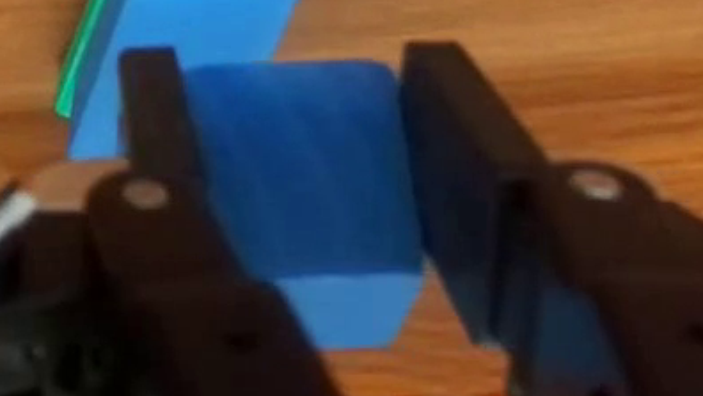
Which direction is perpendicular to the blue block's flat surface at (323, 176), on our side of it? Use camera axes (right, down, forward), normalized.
x=0.14, y=-0.62, z=-0.77

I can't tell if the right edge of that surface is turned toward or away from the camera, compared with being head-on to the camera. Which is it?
away

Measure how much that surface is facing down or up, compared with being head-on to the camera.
39° up

